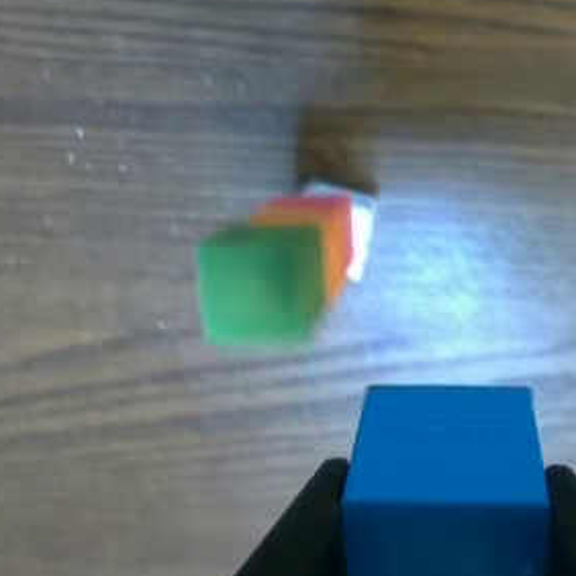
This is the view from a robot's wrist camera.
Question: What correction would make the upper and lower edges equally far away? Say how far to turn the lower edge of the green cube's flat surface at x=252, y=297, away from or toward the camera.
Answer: Turn it toward the camera by 16 degrees

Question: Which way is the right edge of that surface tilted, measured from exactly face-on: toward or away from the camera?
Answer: Toward

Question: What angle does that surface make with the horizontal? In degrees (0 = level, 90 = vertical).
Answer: 6 degrees

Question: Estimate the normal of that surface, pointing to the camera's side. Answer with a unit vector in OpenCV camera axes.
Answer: x=-0.14, y=0.26, z=-0.95

